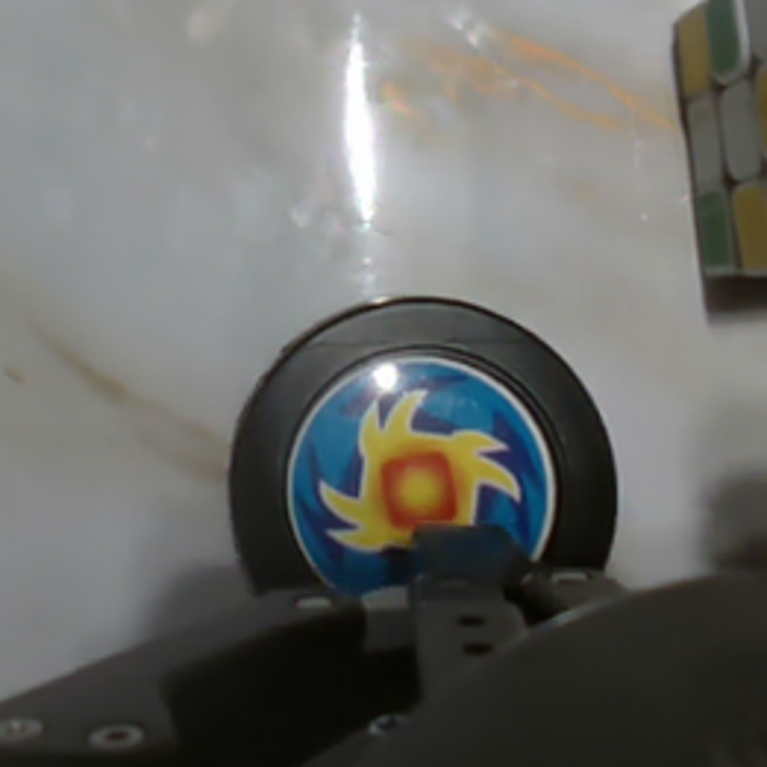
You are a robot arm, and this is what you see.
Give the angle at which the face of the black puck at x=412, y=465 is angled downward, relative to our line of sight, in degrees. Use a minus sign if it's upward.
5
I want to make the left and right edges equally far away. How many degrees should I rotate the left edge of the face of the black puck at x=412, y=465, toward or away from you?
Turn it away from me by 7 degrees.
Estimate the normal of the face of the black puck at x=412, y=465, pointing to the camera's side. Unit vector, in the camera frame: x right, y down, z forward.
[0.10, 0.02, -0.99]
